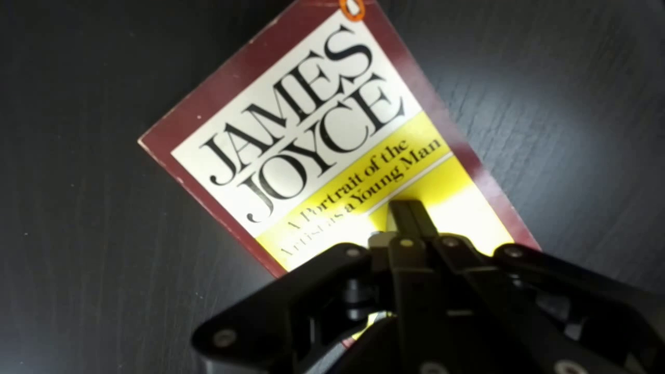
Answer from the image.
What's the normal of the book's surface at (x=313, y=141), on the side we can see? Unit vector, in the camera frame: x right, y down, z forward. [0.02, 0.34, -0.94]
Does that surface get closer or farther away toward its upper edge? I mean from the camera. Closer
